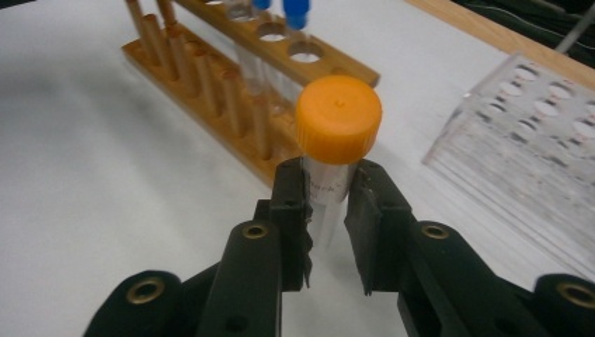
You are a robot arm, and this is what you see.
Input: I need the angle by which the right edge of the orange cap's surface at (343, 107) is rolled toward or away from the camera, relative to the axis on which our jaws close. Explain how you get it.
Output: Normal (right, down, forward): (-0.01, -0.48, -0.88)
Line between the fingertips: (1.00, 0.01, 0.01)
Result: 1° toward
